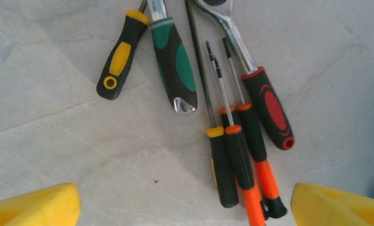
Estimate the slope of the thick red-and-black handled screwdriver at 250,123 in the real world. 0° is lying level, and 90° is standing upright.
6 deg
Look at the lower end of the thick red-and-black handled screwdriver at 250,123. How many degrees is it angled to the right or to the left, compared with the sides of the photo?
17 deg to the right
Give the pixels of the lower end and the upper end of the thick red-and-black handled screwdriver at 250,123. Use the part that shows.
278,218 and 223,38
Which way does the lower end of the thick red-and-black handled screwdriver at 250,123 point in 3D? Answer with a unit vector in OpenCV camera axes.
x=0.30, y=0.95, z=0.07
